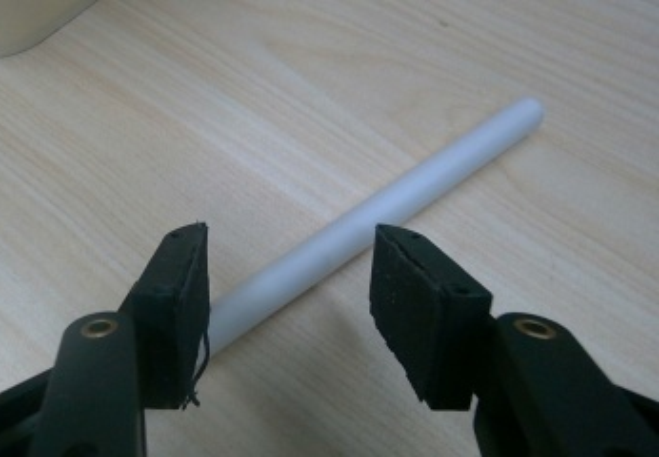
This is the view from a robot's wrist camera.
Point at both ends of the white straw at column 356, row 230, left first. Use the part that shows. column 201, row 336 and column 540, row 103
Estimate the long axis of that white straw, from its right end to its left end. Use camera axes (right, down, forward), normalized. [-0.76, 0.52, -0.40]
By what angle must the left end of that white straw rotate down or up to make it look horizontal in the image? Turn it 35° up
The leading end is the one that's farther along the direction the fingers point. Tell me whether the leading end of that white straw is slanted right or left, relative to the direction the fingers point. Right
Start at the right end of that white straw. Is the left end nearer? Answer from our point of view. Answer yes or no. Yes
